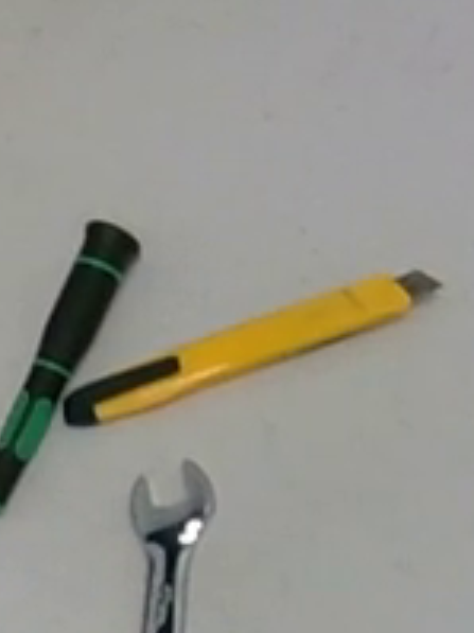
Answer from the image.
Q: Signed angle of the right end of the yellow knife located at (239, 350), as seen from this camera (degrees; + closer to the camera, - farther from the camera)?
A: 1
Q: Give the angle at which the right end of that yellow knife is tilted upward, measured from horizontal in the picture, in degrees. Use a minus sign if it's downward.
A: 21
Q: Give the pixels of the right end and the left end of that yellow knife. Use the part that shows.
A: (436, 276) and (64, 416)
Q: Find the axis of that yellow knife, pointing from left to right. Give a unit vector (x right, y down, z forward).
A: [0.94, -0.33, -0.02]
